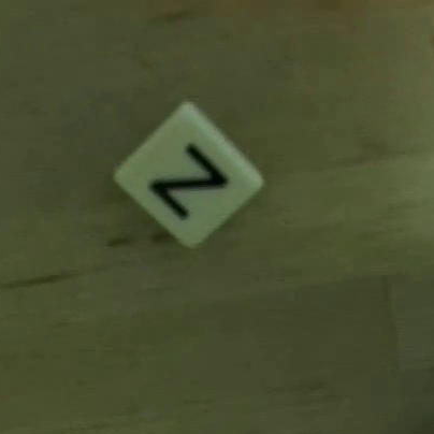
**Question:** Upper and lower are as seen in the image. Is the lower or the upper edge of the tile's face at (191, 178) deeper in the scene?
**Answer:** lower

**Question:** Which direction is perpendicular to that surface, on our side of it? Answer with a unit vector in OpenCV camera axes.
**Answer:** x=-0.10, y=0.38, z=-0.92

